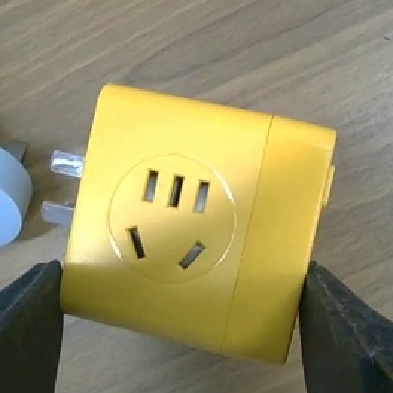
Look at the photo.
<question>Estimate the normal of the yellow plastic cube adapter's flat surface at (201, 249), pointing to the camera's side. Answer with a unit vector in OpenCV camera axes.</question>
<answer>[-0.12, -0.02, -0.99]</answer>
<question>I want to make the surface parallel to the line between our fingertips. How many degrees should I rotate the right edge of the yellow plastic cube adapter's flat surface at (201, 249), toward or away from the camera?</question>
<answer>turn it away from the camera by 6°</answer>
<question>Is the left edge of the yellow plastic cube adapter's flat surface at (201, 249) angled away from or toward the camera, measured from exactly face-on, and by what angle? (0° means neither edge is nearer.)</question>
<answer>away by 6°</answer>
